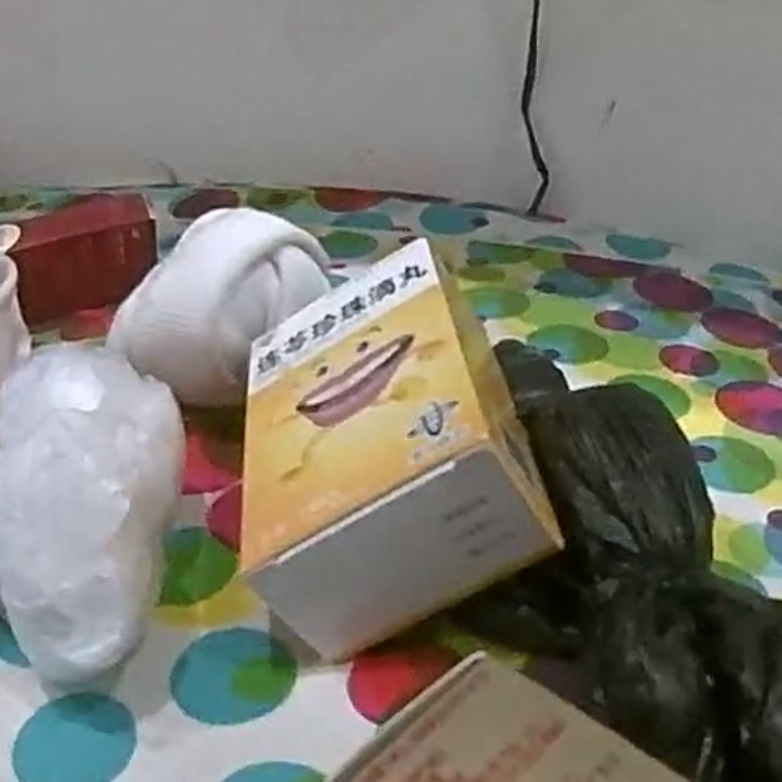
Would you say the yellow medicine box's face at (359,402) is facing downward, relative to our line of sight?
No.

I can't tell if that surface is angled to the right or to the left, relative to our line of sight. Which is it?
To the left.

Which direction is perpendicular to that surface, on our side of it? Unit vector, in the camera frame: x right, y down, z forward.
(-0.52, -0.69, -0.50)

